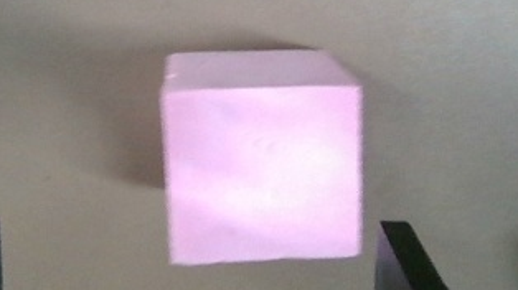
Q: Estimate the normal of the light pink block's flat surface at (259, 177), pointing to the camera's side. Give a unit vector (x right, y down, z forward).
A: (0.08, 0.32, -0.94)
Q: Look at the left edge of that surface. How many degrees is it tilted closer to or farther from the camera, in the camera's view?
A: Closer to the camera by 5°
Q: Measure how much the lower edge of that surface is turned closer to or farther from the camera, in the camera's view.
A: Farther from the camera by 21°
